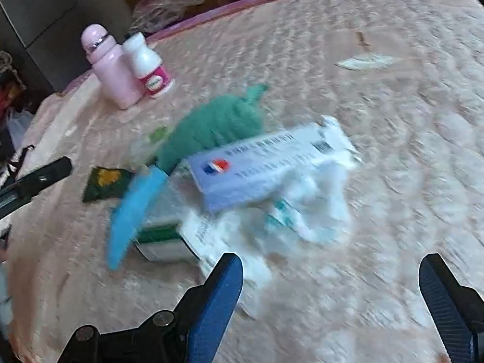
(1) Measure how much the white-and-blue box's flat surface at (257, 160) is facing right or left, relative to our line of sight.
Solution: 4 degrees left.
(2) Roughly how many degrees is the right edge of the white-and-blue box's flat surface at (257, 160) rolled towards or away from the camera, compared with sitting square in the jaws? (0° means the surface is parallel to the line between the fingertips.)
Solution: 6 degrees away.
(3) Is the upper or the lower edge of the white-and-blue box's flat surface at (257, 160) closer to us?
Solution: Lower.
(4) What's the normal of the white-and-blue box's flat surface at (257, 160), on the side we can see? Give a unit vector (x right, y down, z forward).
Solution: x=-0.08, y=-0.77, z=-0.64
